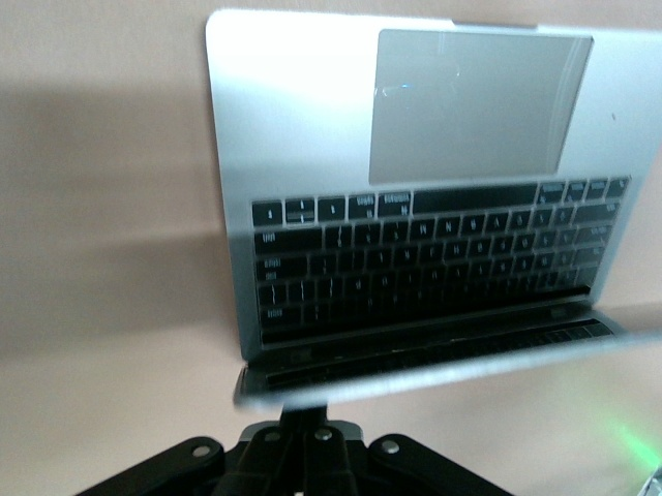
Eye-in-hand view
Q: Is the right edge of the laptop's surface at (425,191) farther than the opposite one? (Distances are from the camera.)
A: yep
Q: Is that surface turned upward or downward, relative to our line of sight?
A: down
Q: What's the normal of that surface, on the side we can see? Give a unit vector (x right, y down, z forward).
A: x=0.26, y=0.43, z=-0.87
